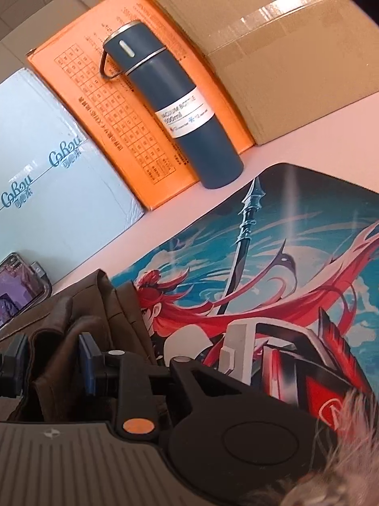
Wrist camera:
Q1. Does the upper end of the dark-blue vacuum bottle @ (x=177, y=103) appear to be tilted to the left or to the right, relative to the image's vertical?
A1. Left.

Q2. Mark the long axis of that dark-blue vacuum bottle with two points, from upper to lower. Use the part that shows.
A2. (x=117, y=29) and (x=226, y=184)

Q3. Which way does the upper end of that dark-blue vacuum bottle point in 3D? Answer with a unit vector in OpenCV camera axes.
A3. [-0.45, -0.74, -0.51]

